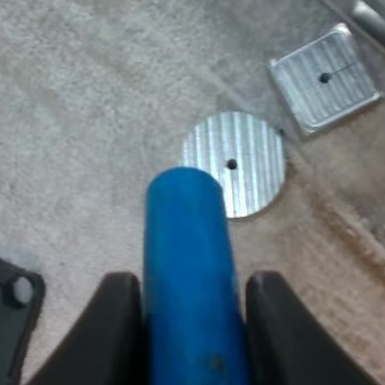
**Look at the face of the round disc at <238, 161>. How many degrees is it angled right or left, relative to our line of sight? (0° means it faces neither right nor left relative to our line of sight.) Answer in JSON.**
{"direction": "left", "degrees": 3}

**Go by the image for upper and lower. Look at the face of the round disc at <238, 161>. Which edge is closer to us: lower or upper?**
lower

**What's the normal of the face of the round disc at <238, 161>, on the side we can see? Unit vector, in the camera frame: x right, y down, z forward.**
x=-0.12, y=-0.10, z=-0.99

